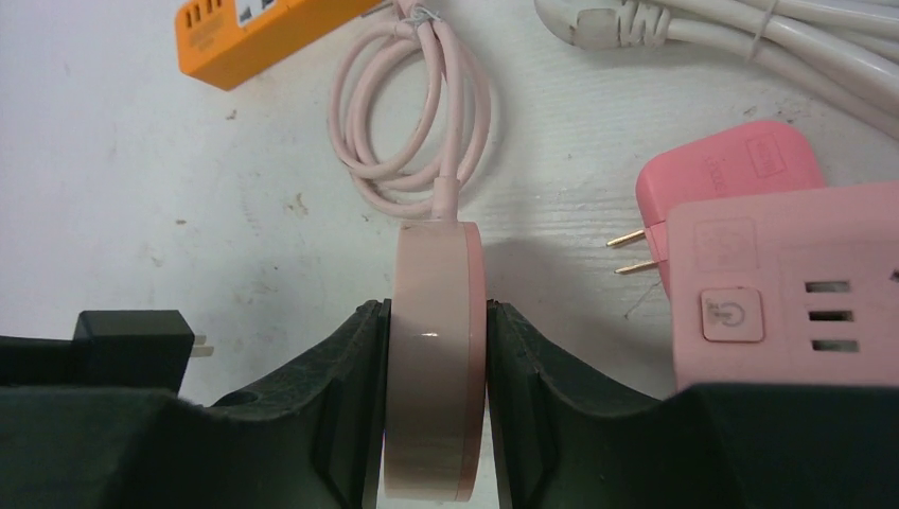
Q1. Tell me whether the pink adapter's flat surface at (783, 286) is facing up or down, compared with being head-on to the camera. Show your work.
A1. Normal (right, down, forward): x=-0.49, y=-0.20, z=-0.85
Result: Up.

